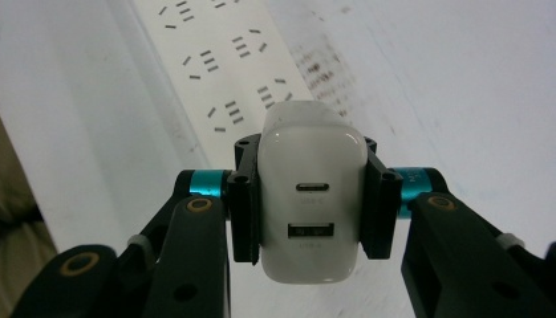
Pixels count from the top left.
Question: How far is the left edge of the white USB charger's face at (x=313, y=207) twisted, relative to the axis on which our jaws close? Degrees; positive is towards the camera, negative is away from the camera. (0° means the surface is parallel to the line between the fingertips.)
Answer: 0

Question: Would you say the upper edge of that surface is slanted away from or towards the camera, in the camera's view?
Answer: towards the camera

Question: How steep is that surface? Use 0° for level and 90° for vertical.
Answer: 20°

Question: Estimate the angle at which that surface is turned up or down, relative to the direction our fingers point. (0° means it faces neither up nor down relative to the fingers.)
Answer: 4° up

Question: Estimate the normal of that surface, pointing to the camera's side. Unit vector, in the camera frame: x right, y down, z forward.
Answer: (0.02, 0.24, -0.97)

